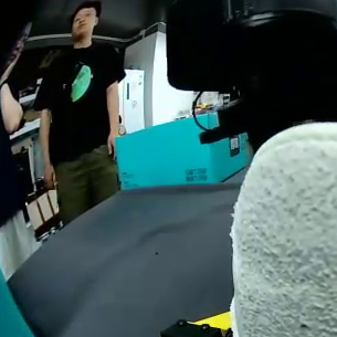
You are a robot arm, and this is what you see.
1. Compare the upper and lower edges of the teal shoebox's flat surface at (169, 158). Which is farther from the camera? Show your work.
Normal (right, down, forward): [-0.63, 0.23, -0.74]
Result: the lower edge
